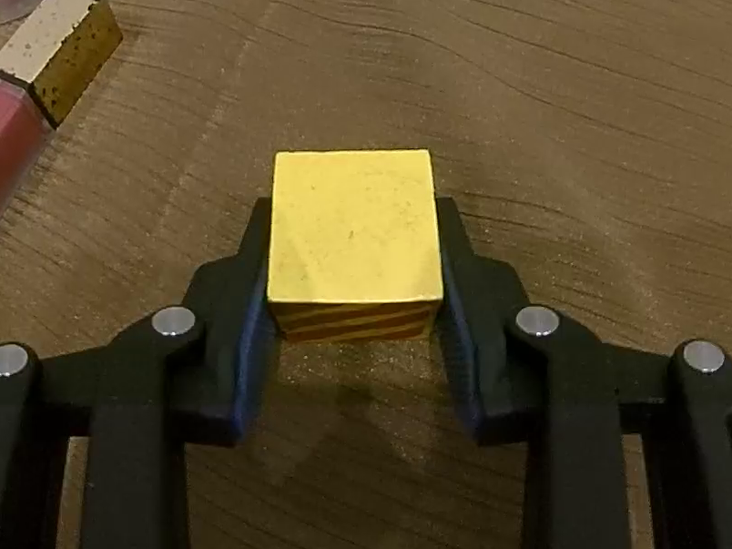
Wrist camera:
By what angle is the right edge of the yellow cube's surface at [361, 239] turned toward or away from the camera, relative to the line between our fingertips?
0 deg.

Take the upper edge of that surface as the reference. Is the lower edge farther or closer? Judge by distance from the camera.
Closer.

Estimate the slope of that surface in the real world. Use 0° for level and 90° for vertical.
1 deg.

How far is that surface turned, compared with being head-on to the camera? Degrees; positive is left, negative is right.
0

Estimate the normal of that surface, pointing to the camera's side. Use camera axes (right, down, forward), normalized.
x=0.01, y=-0.30, z=-0.95

